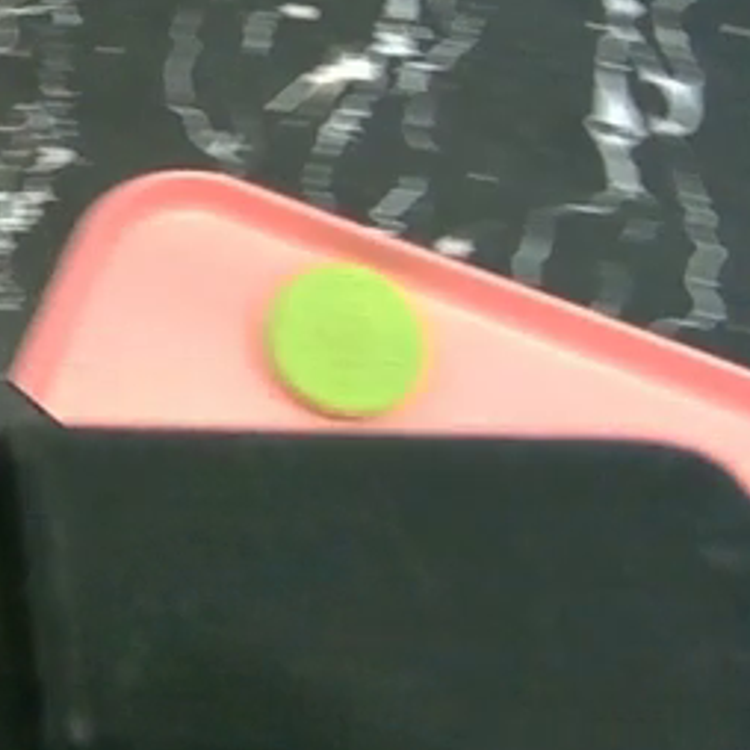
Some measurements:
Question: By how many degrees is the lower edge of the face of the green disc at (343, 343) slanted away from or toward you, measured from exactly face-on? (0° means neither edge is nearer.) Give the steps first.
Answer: Normal (right, down, forward): [0.21, -0.33, -0.92]
Result: Toward by 21°.

